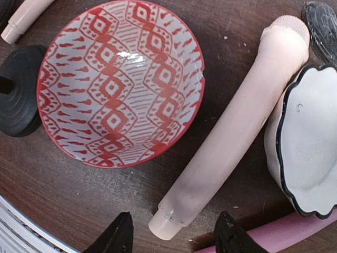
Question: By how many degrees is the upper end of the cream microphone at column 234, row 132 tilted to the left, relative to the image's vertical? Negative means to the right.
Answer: -33

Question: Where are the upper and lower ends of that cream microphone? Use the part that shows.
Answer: column 297, row 18 and column 155, row 235

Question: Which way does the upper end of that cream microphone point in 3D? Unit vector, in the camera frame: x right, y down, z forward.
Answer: (0.57, -0.82, -0.04)

